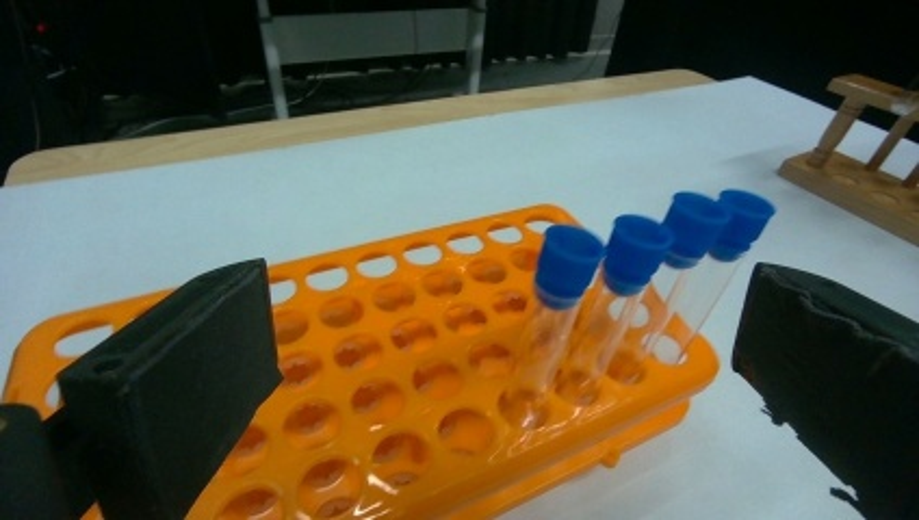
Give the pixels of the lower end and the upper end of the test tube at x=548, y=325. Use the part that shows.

x=517, y=425 and x=578, y=227

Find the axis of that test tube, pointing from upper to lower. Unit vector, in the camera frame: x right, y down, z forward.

(-0.06, 0.72, 0.70)

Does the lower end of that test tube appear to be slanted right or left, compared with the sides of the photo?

Left.

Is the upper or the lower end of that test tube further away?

The lower end.

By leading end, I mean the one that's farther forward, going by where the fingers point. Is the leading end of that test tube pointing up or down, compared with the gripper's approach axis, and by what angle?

63° down.

